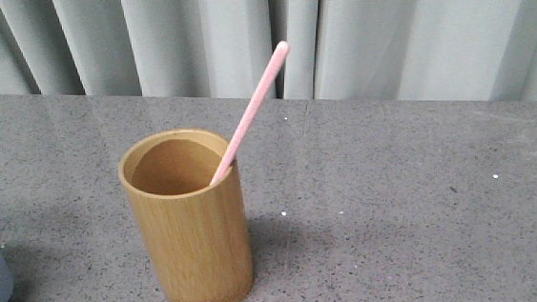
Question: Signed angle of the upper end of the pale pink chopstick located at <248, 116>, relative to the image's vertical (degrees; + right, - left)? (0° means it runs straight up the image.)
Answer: 27

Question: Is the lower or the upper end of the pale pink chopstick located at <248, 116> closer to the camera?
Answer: Upper.

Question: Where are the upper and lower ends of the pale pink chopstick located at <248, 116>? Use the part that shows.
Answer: <286, 42> and <213, 186>

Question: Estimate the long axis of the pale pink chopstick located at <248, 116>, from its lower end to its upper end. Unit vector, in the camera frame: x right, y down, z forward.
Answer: [0.41, -0.71, -0.57]

